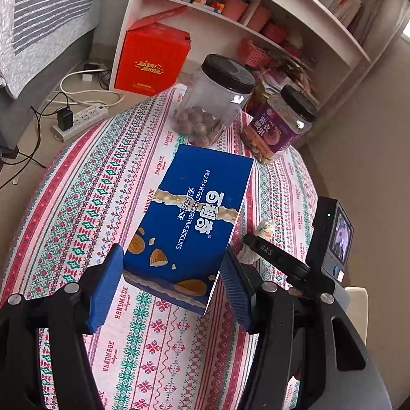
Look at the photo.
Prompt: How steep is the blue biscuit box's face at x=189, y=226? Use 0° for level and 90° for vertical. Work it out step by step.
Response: Normal (right, down, forward): x=-0.04, y=-0.39, z=-0.92
Up: x=0.45, y=-0.44, z=-0.77
Result: 30 degrees

